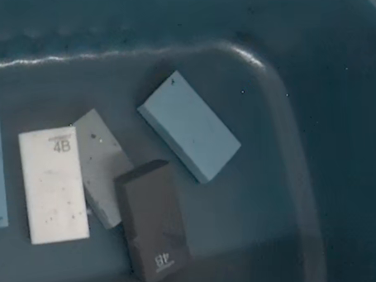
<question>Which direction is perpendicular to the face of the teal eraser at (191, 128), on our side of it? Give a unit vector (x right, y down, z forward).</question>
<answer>(0.47, -0.16, -0.87)</answer>
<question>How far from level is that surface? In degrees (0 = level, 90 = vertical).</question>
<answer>1°.</answer>
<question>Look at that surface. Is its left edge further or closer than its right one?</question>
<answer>Closer.</answer>
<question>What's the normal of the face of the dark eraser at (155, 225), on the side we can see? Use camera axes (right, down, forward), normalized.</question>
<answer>(0.62, 0.12, -0.77)</answer>
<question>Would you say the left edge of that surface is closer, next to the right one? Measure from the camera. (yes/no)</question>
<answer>Yes.</answer>
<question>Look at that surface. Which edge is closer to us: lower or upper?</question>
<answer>Upper.</answer>
